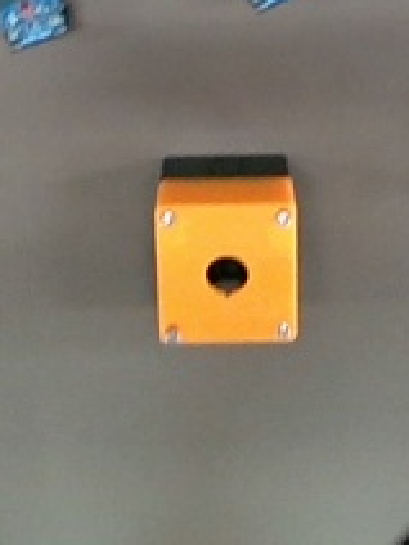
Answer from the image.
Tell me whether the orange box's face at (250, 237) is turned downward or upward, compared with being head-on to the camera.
down
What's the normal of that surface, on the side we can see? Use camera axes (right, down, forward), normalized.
x=-0.02, y=0.49, z=-0.87
